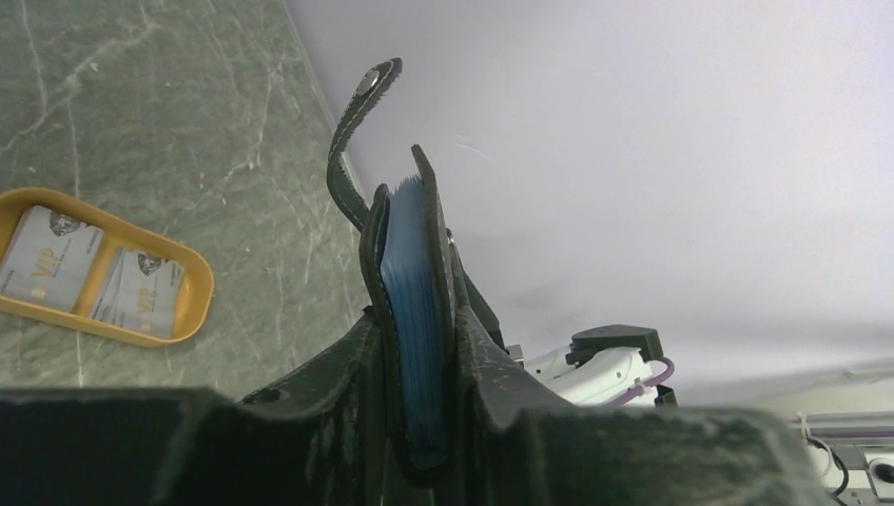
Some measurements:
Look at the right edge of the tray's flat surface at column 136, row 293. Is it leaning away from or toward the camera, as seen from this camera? Away.
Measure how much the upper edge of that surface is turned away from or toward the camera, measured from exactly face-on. 13 degrees away.
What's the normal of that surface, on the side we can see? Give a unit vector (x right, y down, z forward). (0.84, -0.26, -0.47)
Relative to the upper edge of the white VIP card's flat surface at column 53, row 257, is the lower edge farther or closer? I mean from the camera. Closer.
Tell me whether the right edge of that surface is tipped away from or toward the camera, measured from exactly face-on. Away.
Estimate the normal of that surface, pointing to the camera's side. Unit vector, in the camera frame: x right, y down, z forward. (0.84, -0.25, -0.49)
